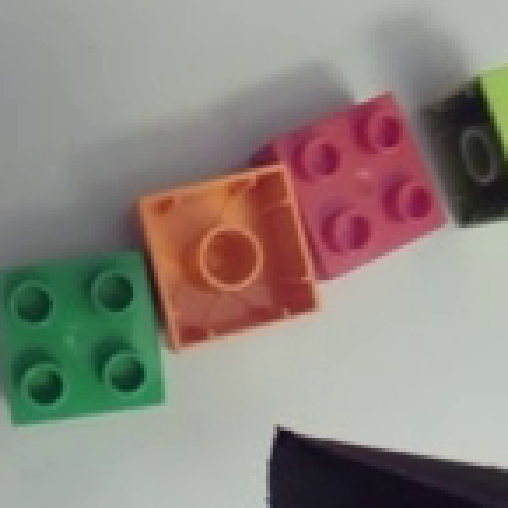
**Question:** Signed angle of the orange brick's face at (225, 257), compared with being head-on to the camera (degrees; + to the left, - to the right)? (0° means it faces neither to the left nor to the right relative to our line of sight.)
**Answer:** -15

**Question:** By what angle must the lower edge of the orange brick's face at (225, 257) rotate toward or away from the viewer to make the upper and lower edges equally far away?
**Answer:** Turn it 7 degrees away from the viewer.

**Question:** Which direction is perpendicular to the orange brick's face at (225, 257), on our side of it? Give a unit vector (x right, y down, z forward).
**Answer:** [0.29, -0.12, -0.95]

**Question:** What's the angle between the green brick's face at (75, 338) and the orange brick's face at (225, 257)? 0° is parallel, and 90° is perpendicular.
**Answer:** 6 degrees.

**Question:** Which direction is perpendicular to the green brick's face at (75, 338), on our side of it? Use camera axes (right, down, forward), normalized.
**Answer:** [0.24, -0.04, -0.97]

